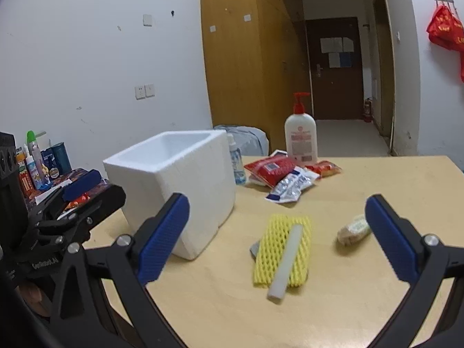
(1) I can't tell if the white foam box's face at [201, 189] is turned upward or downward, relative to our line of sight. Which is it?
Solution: Downward.
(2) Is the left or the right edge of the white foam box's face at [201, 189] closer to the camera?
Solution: The left edge.
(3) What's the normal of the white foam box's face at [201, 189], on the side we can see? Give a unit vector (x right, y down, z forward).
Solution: [0.86, 0.08, -0.51]
